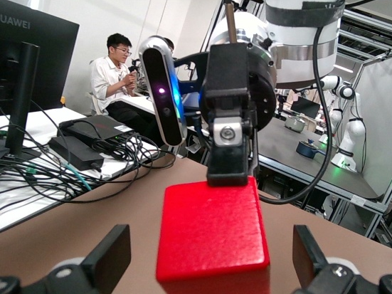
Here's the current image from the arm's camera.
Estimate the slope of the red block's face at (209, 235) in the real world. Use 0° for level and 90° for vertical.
41°
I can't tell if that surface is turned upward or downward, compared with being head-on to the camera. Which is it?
Up
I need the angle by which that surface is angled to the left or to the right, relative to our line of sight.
Left by 8°
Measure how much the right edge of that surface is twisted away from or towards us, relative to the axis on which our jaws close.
Towards by 4°
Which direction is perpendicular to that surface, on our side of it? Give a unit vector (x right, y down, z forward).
[-0.17, -0.64, -0.75]
